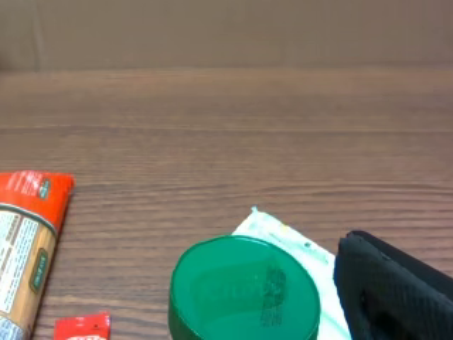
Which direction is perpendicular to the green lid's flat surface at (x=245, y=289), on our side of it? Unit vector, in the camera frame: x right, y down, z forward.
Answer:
[0.06, -0.84, -0.53]
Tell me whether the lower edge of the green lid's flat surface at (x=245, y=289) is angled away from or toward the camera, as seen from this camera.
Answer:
Toward
